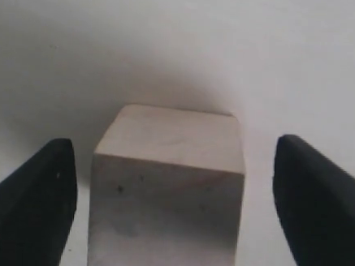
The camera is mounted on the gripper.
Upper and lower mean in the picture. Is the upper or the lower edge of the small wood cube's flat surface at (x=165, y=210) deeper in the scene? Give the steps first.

Normal (right, down, forward): x=-0.12, y=0.36, z=-0.93
Result: Lower

